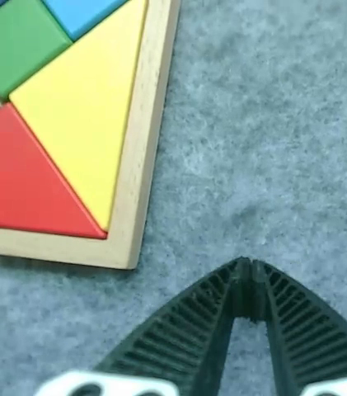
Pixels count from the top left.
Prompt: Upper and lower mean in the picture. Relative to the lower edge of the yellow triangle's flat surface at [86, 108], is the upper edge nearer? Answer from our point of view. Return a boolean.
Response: false

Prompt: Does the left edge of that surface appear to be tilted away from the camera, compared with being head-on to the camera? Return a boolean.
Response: true

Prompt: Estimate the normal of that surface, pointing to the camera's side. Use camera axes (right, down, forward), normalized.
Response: (-0.33, -0.14, -0.93)

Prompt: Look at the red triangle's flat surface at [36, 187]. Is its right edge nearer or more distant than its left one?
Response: nearer

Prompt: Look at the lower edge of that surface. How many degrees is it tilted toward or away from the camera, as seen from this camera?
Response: toward by 12 degrees

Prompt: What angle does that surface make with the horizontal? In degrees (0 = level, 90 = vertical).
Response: 1 degree

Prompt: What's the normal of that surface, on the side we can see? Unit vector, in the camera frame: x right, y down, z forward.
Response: (-0.35, -0.14, -0.93)

